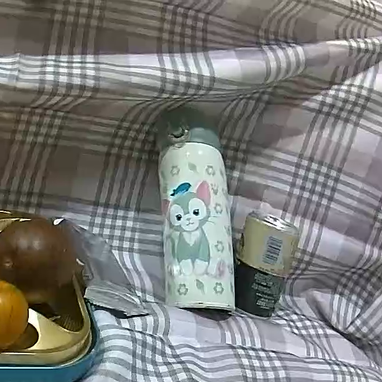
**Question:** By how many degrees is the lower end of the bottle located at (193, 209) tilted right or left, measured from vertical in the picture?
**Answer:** Right by 6°.

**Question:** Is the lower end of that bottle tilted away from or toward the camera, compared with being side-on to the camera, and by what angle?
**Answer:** Toward by 19°.

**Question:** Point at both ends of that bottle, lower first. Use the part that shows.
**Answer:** (199, 311) and (179, 109)

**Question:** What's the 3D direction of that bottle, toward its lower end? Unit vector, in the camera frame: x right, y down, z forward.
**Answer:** (0.07, 0.93, -0.35)

